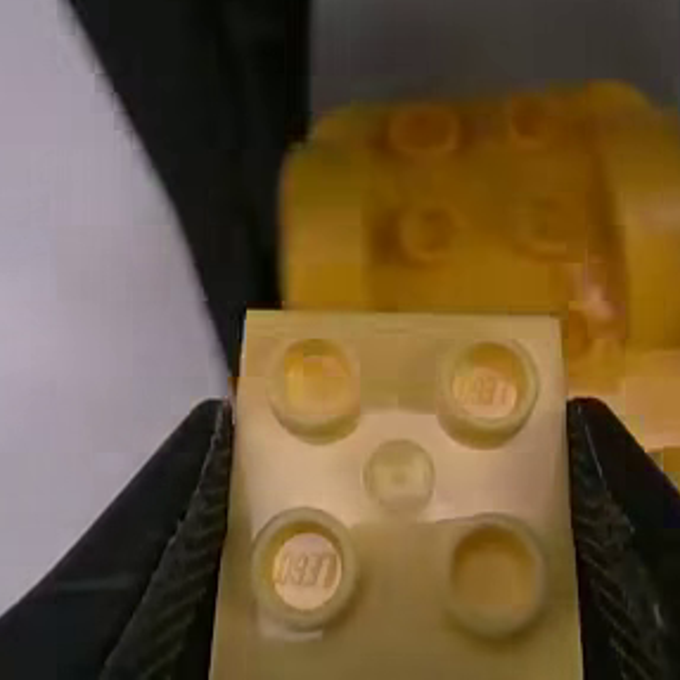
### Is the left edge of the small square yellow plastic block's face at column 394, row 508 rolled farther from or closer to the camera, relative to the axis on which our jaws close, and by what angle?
1° farther from the camera

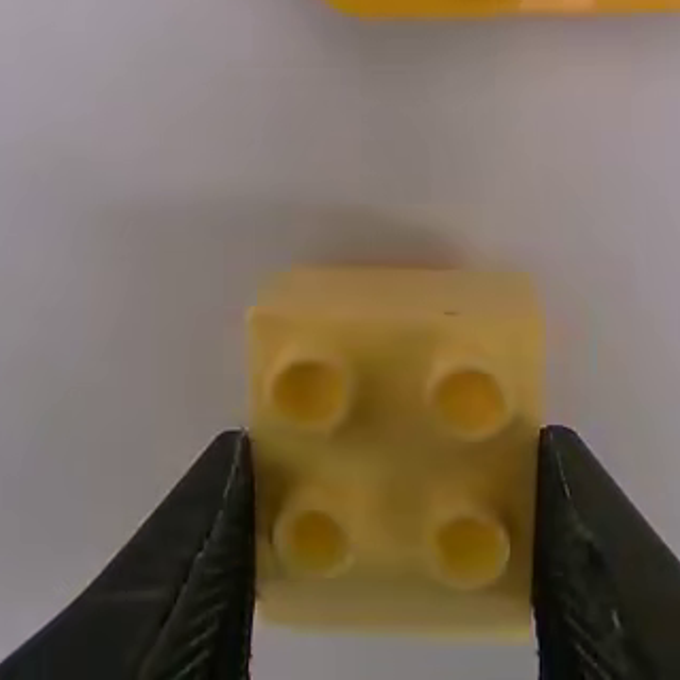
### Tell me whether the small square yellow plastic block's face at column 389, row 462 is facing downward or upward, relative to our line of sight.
downward

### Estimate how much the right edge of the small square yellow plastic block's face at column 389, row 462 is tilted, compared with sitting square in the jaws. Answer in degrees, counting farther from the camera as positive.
-6

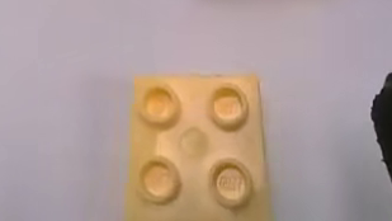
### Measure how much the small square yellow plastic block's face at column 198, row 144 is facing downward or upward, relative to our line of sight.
8° upward

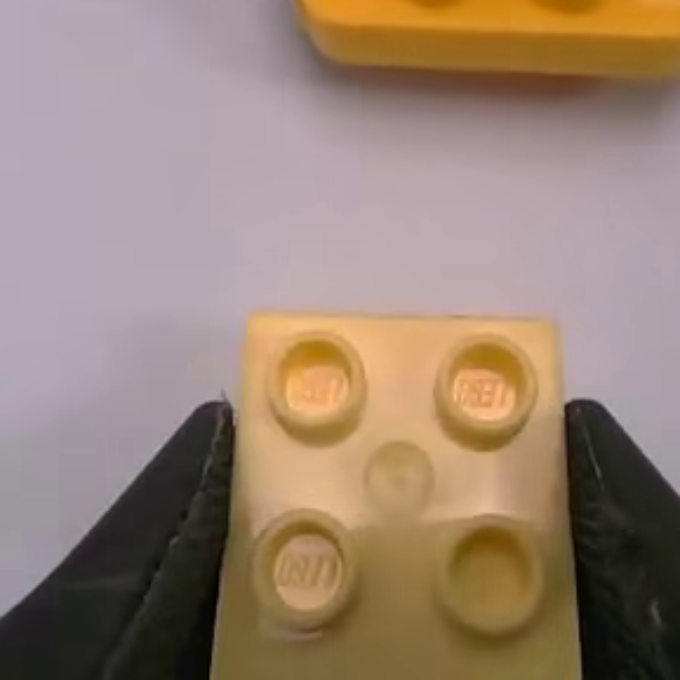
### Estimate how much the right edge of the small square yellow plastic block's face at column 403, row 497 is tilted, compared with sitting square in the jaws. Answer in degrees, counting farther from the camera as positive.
-3

